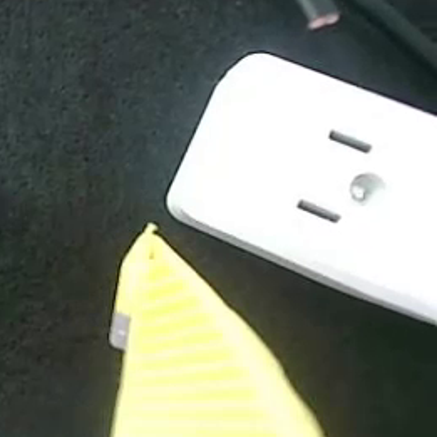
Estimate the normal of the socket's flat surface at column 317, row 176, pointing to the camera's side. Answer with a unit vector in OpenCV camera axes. (0.14, -0.06, -0.99)
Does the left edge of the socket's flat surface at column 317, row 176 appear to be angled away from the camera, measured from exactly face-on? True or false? false
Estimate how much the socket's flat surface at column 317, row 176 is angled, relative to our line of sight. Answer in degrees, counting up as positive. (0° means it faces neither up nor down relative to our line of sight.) 7
